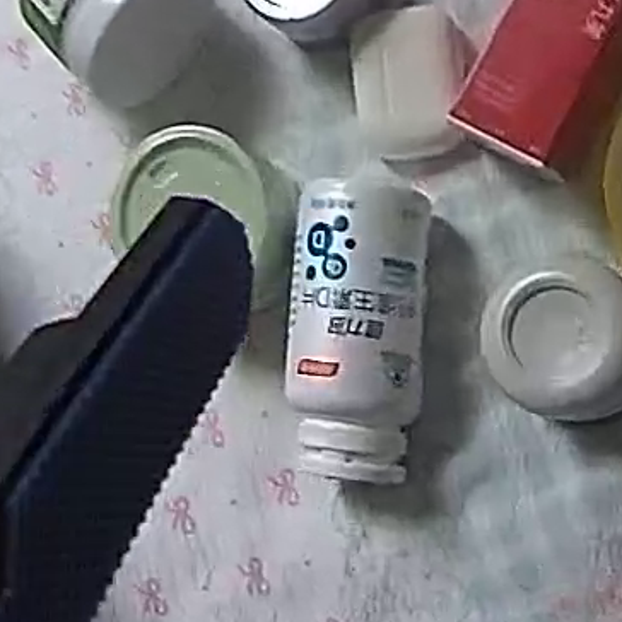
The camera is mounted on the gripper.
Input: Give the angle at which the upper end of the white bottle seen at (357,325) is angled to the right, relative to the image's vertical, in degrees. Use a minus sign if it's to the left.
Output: 3
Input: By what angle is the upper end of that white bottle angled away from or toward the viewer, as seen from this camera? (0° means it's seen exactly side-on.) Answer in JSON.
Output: {"direction": "away", "degrees": 3}
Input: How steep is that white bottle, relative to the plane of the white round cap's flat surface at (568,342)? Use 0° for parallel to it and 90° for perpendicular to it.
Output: 2 degrees.
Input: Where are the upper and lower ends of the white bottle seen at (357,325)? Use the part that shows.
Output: (368,166) and (351,484)
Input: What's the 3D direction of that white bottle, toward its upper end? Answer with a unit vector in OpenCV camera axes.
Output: x=0.09, y=-0.99, z=0.05
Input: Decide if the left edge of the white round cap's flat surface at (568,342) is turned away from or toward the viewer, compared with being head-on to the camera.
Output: Away.
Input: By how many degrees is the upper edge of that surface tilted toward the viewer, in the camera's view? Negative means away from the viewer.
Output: -5
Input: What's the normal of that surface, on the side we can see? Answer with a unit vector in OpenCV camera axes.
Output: x=-0.49, y=-0.12, z=-0.86
